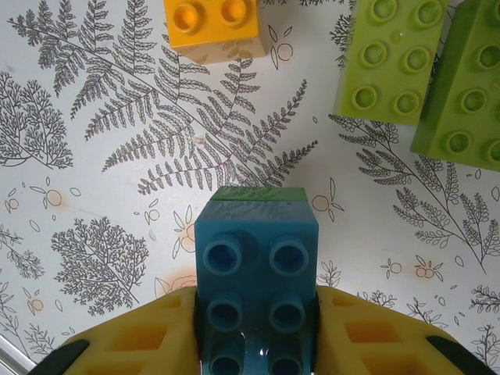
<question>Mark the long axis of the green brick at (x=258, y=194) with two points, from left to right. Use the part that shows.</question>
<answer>(x=211, y=193) and (x=306, y=195)</answer>
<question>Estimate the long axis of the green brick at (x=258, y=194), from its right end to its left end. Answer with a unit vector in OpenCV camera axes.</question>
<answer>[-1.00, -0.02, 0.06]</answer>
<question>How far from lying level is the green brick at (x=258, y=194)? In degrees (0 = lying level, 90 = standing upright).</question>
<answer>3°</answer>
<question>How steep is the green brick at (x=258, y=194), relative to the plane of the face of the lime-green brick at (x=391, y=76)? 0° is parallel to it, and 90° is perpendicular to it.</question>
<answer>3°</answer>
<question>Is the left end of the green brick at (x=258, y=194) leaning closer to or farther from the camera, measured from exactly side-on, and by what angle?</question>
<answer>2° farther</answer>
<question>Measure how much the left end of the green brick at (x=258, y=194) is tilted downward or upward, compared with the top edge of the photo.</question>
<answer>1° up</answer>
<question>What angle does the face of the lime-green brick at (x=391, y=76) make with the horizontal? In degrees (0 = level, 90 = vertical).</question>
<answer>1°</answer>
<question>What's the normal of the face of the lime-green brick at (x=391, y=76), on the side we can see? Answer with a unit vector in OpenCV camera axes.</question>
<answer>[-0.12, 0.23, -0.97]</answer>
